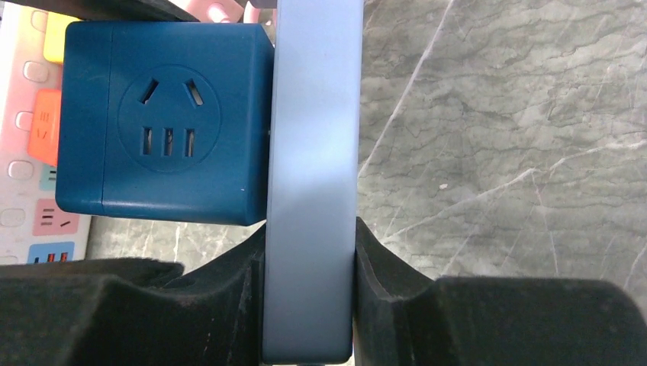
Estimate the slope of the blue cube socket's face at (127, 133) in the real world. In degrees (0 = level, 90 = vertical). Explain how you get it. Normal (right, down, forward): (-0.07, -0.01, -1.00)
Up: (-0.44, -0.05, -0.90)
Result: 22 degrees
